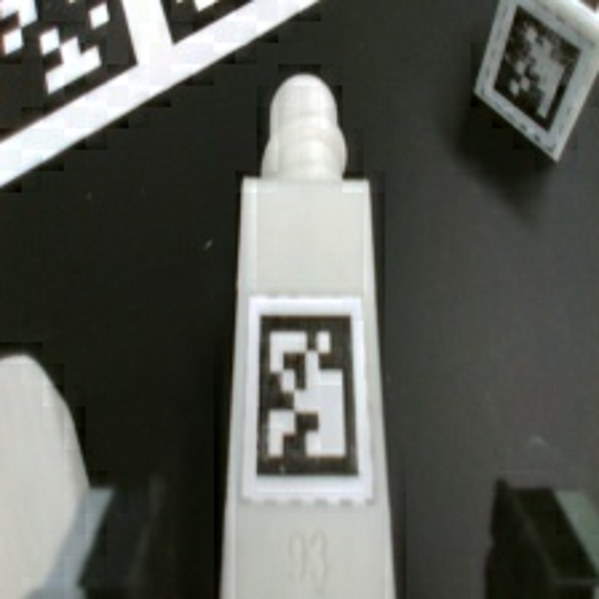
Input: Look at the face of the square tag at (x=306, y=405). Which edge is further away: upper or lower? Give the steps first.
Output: Normal (right, down, forward): [0.01, -0.53, -0.85]
Result: the upper edge
